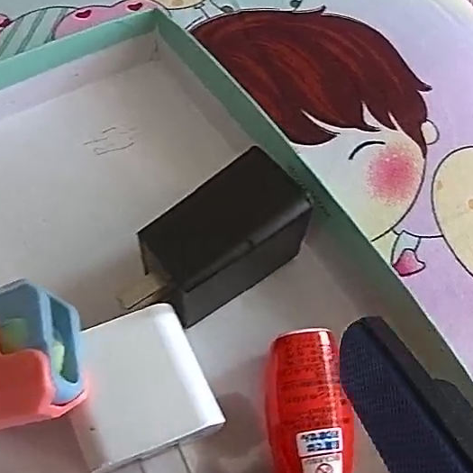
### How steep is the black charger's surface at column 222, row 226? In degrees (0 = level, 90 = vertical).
6 degrees

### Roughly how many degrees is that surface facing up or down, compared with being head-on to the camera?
up by 26 degrees

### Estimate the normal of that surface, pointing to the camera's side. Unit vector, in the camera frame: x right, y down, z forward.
(0.04, -0.43, -0.90)

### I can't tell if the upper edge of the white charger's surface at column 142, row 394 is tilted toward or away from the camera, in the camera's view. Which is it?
away from the camera

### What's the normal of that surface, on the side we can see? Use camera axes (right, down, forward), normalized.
(0.15, -0.47, -0.87)

